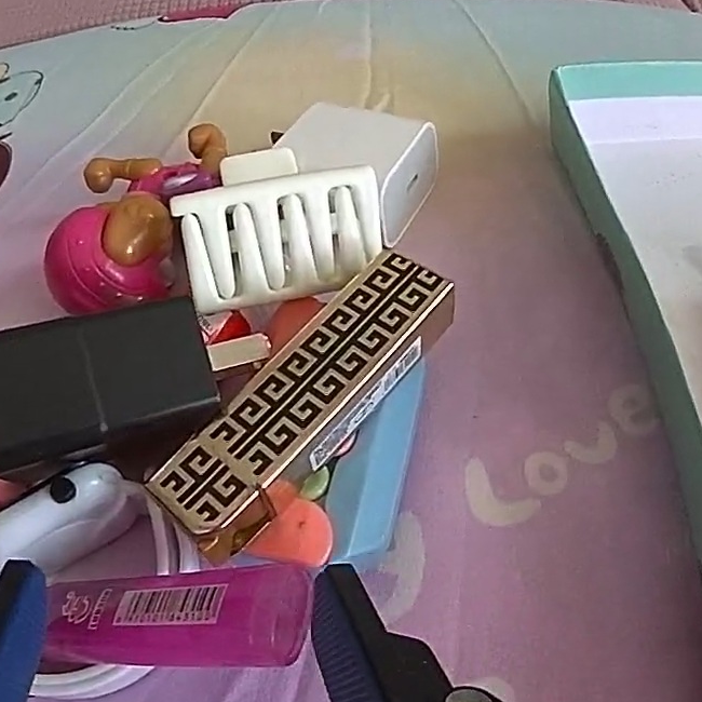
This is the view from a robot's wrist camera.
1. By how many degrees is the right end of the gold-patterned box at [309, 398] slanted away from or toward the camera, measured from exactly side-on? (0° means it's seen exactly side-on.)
19 degrees away
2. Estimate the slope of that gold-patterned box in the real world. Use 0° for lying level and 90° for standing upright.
0 degrees
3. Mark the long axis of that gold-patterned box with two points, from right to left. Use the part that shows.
[437, 269] and [178, 525]
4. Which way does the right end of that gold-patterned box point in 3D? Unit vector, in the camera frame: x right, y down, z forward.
x=0.65, y=-0.65, z=0.40
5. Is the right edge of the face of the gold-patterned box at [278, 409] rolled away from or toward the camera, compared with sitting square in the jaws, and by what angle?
18 degrees toward
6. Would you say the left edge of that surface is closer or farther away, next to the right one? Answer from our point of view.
farther away
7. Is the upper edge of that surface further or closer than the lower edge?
further
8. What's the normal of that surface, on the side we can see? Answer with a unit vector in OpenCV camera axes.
x=-0.10, y=-0.58, z=-0.81
